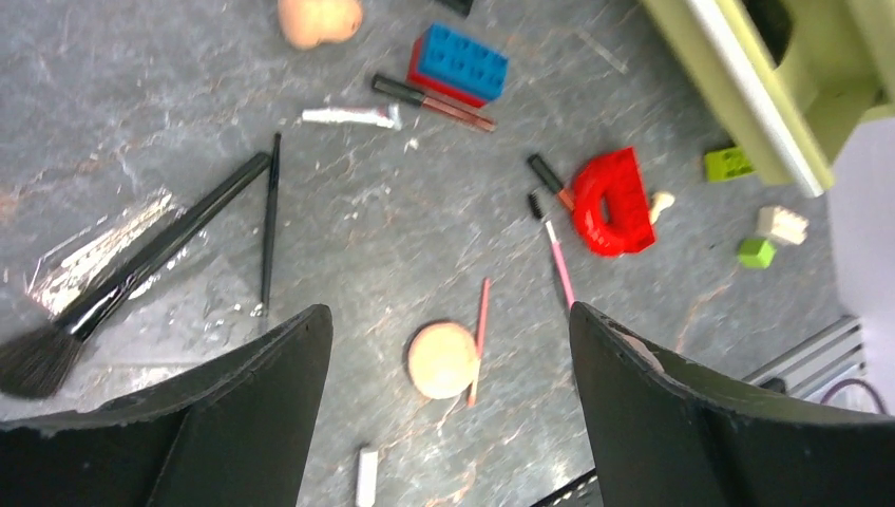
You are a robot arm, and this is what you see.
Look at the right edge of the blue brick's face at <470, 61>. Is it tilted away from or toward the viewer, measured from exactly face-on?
away
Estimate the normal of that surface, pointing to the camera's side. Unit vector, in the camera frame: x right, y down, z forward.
[0.42, 0.05, -0.91]
